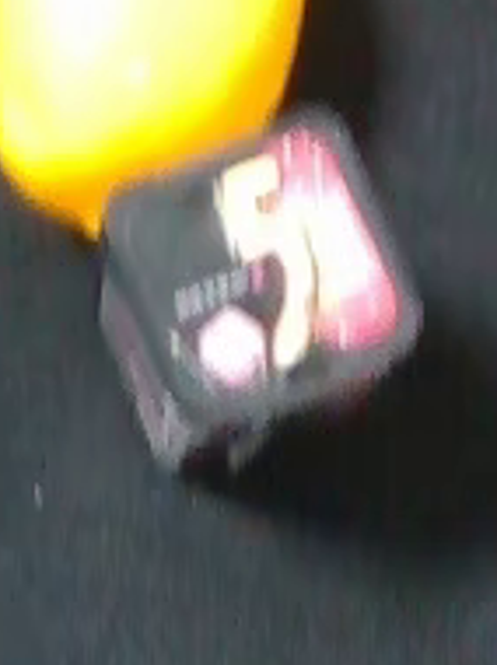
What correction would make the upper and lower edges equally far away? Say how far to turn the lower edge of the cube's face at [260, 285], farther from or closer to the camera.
Turn it farther from the camera by 13°.
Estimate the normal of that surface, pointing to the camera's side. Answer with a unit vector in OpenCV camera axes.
(0.11, -0.20, -0.97)
